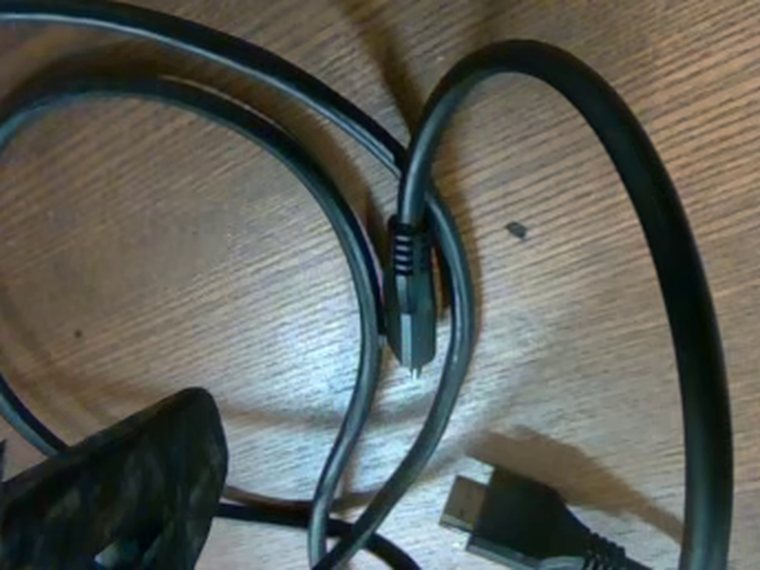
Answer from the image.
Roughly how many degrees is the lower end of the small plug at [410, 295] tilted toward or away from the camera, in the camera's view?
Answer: Away by 38 degrees.
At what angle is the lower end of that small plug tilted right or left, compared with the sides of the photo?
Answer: 0 degrees.
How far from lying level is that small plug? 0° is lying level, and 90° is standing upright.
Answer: 2 degrees.
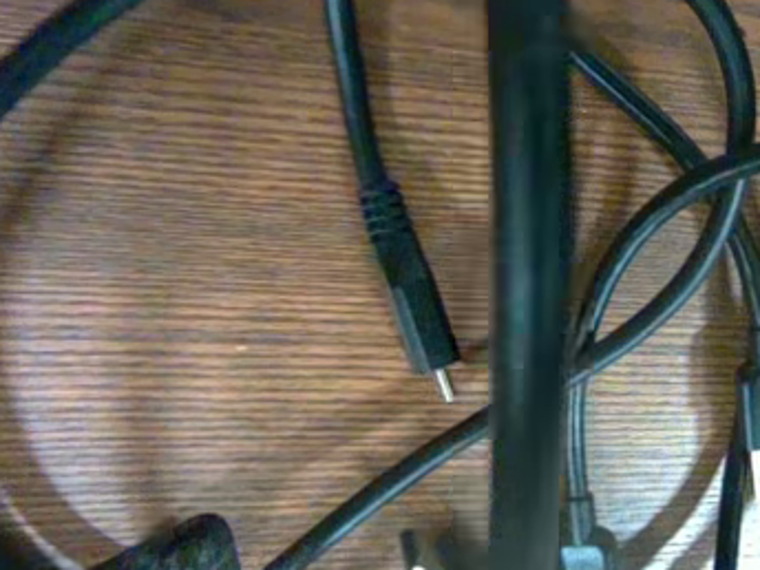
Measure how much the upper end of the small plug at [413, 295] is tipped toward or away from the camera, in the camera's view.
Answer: Toward by 3 degrees.
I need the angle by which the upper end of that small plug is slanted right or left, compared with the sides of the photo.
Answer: Left by 19 degrees.
